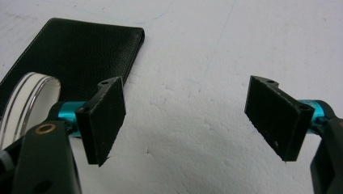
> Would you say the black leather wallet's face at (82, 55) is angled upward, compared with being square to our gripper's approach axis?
Yes.
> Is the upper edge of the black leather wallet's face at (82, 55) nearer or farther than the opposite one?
Farther.
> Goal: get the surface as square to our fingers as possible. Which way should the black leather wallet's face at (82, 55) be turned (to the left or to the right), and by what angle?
Turn it 2 degrees right.
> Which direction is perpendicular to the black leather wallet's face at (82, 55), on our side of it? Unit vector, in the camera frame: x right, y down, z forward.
(-0.02, -0.43, -0.90)
